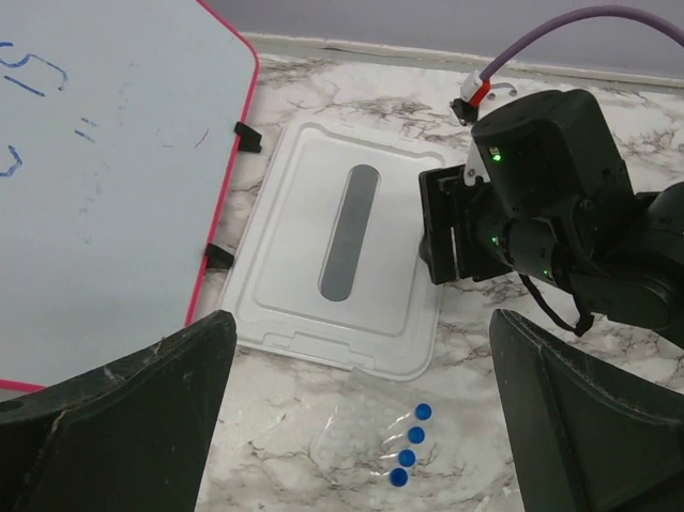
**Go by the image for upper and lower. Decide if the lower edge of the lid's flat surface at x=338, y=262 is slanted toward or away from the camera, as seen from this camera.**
toward

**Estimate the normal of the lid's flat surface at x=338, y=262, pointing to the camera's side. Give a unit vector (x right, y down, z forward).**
[0.06, -0.42, -0.90]

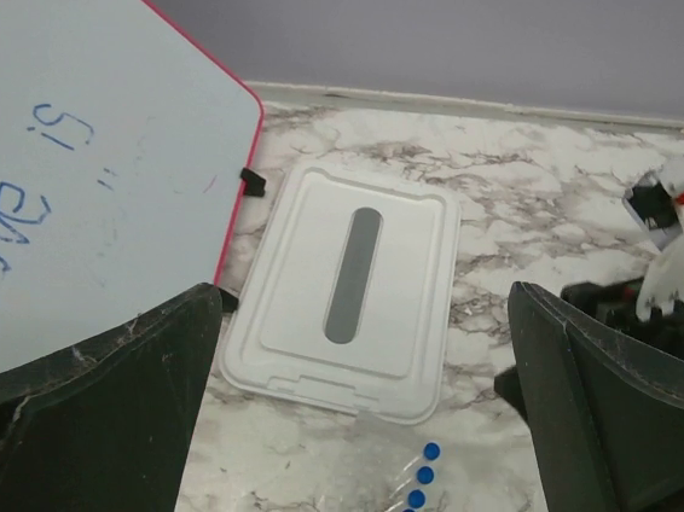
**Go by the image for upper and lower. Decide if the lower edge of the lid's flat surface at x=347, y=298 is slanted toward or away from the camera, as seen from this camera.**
toward

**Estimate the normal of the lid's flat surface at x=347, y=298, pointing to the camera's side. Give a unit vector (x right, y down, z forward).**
[0.08, -0.50, -0.86]

